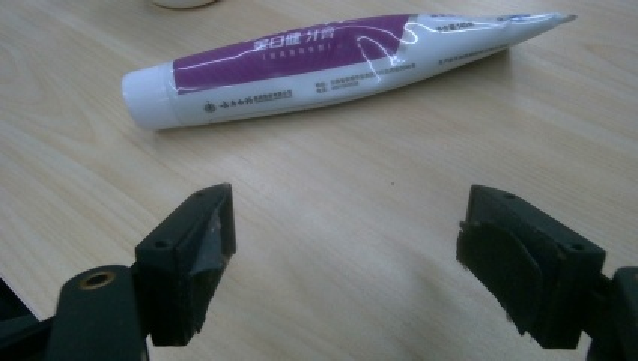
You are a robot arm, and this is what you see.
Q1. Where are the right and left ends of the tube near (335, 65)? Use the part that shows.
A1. (575, 15) and (128, 108)

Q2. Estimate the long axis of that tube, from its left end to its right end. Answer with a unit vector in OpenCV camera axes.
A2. (0.98, -0.21, 0.02)

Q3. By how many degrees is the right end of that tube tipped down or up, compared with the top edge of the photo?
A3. Up by 12 degrees.

